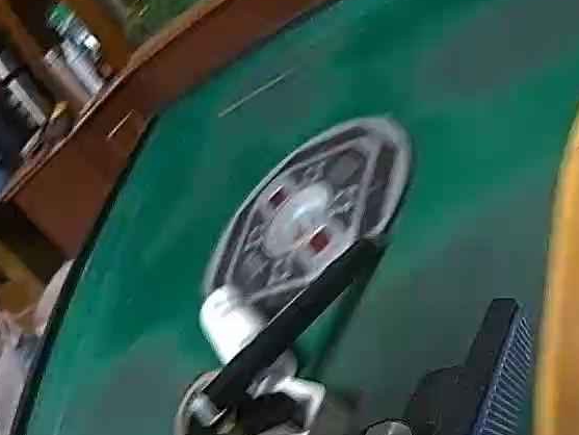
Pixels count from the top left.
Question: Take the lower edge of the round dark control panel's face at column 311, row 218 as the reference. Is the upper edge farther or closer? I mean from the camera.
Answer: farther

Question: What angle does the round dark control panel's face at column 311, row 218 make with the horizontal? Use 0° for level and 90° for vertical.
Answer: 1 deg

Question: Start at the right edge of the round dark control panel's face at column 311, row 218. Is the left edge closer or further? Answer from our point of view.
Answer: further

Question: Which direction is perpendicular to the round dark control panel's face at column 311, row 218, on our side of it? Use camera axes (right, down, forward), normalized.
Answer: x=-0.64, y=-0.62, z=-0.45

